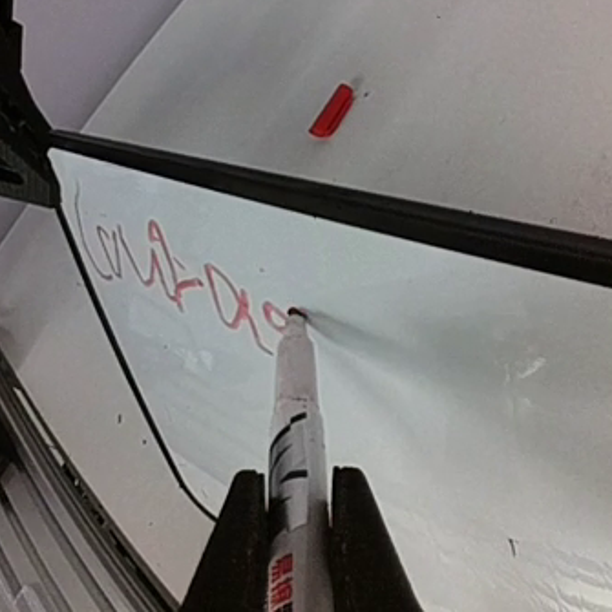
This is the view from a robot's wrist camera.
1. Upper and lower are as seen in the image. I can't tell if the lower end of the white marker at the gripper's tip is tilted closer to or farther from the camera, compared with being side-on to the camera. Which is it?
Closer
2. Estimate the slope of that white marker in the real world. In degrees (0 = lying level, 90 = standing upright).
29°
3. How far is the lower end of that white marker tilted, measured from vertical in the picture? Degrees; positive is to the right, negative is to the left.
0
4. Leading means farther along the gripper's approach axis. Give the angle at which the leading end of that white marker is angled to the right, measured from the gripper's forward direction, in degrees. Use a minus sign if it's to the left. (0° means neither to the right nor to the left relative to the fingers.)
-1
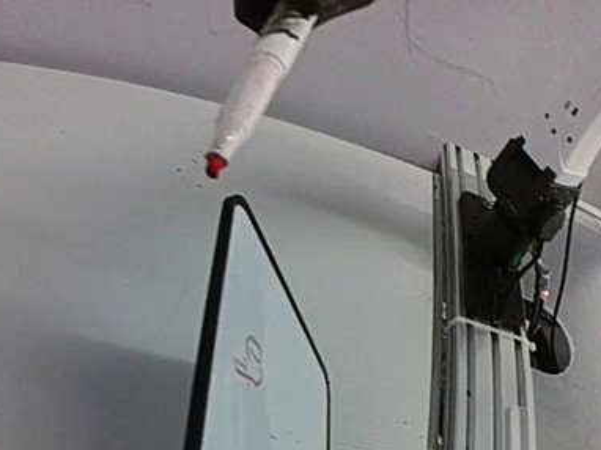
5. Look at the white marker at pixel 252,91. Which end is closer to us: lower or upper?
Lower
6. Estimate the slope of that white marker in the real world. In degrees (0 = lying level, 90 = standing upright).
19°
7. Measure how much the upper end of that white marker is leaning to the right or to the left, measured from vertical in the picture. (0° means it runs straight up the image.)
Right by 27°
